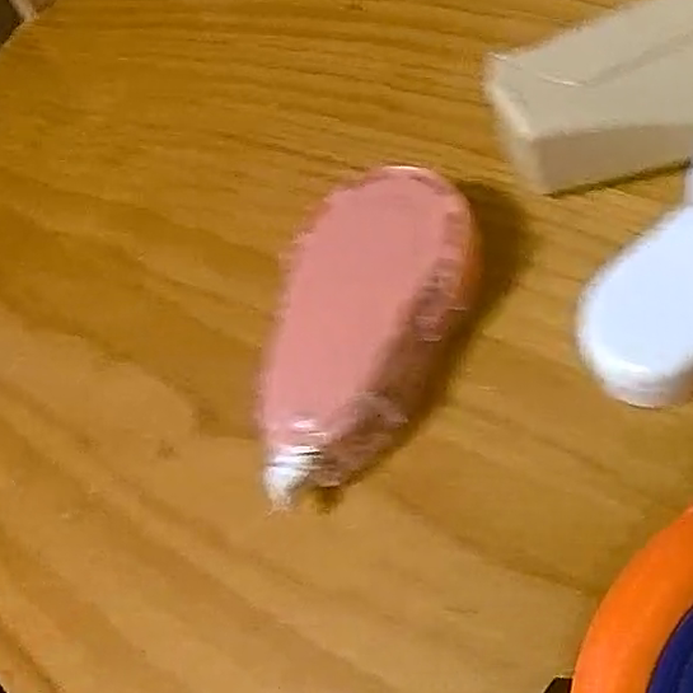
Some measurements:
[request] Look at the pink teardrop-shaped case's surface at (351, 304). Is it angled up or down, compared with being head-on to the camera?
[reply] up
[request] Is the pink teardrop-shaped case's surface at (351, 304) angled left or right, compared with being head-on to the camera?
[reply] left
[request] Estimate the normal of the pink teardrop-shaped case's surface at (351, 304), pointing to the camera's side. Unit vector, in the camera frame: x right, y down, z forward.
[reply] [-0.39, -0.44, -0.80]
